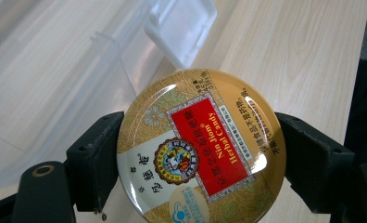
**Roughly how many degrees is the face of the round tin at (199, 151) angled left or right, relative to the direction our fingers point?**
0°

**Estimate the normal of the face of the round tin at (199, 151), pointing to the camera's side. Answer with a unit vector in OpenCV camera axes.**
x=0.02, y=-0.14, z=-0.99

